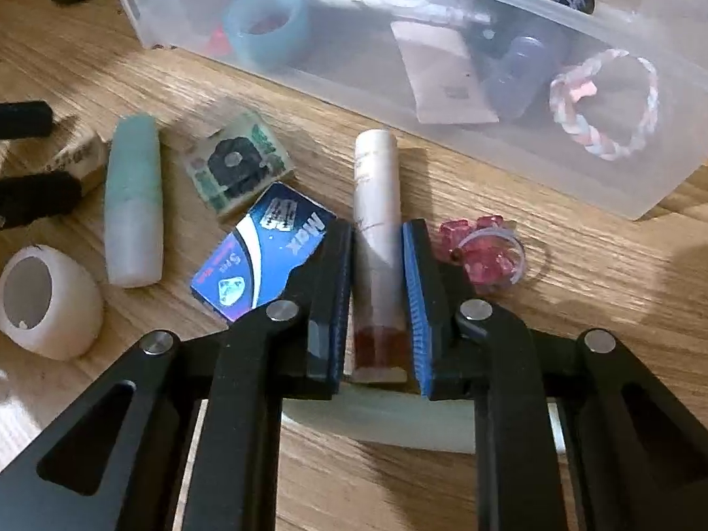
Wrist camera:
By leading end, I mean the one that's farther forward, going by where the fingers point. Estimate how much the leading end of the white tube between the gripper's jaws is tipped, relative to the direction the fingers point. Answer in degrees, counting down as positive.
-39
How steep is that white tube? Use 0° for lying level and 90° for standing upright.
1 deg
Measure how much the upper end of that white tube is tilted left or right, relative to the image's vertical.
Left by 2 deg
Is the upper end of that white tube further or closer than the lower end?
Further
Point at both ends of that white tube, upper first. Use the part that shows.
373,129 and 384,382
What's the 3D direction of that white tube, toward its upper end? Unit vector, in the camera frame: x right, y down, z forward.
(-0.01, -0.95, 0.31)
